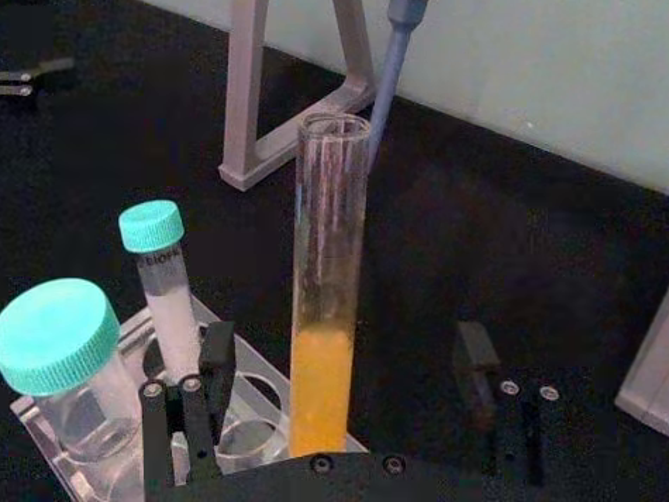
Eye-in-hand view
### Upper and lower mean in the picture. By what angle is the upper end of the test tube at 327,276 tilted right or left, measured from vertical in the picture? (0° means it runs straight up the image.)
Right by 3°

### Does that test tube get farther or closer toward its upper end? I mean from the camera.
Closer

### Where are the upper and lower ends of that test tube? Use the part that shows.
334,114 and 318,457

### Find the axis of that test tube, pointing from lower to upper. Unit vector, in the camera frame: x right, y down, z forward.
(0.04, -0.82, -0.57)

